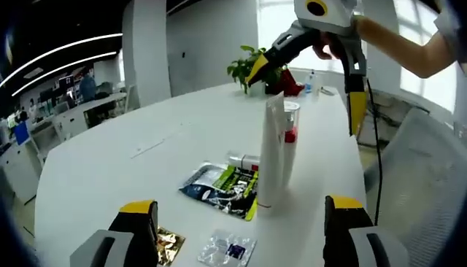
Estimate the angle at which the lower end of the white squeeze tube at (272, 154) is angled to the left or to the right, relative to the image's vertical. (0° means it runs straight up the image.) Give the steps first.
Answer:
Ends: lower (265, 215); upper (275, 92)
Result: 5 deg to the left
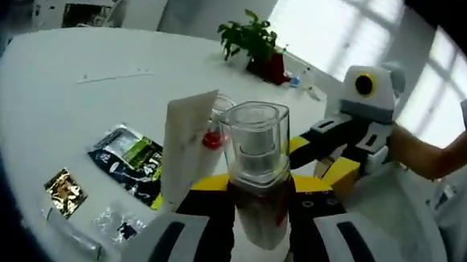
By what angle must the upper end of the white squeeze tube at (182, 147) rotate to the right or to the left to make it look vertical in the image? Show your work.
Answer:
Ends: upper (199, 84); lower (172, 211)
Result: turn it 12 deg to the left
